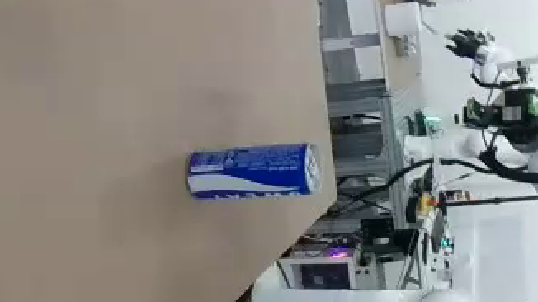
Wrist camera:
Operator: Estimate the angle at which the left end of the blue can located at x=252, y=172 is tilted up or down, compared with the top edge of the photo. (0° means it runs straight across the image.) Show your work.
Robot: Ends: left x=187, y=179; right x=318, y=165
Result: Down by 6°.
